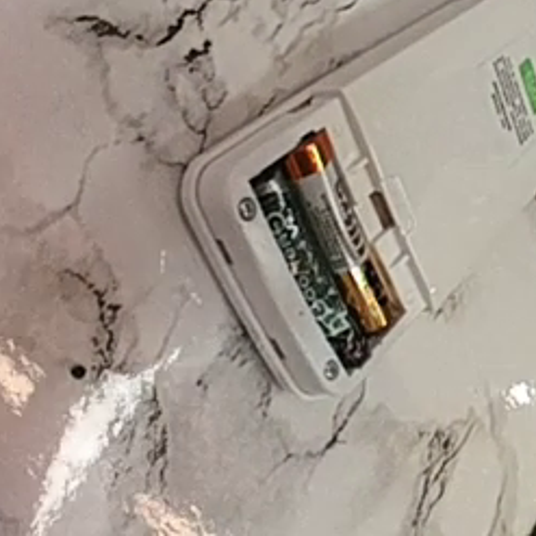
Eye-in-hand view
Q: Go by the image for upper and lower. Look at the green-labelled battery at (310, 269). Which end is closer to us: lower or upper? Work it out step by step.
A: Ends: lower (360, 365); upper (264, 172)
Axis, upper to lower (right, down, forward): [0.41, 0.82, 0.41]
Result: Upper.
